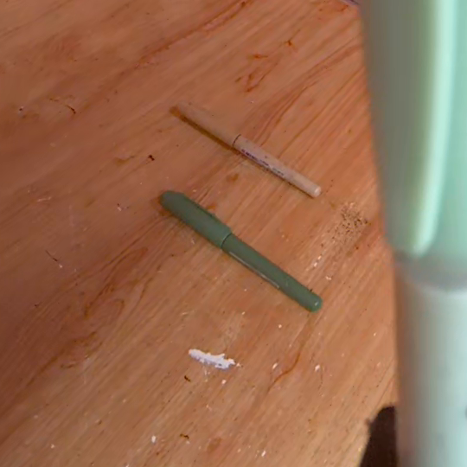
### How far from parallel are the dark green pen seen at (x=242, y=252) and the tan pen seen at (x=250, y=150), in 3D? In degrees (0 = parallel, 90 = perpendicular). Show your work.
Ends: right (x=319, y=308); left (x=163, y=193)
Axis, left to right (right, down, forward): [0.77, 0.56, -0.31]
Other ends: right (x=320, y=194); left (x=177, y=105)
Other axis, left to right: [0.79, 0.51, -0.34]
Result: 3°

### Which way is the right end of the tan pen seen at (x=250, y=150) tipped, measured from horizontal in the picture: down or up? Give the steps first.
Ends: right (x=320, y=194); left (x=177, y=105)
Result: down

